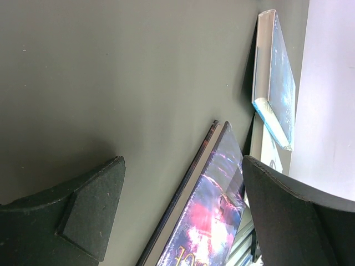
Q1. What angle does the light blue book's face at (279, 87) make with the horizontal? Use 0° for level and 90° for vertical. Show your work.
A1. Normal (right, down, forward): [0.80, 0.00, -0.60]
Up: [0.78, 0.12, -0.61]
Result: 7°.

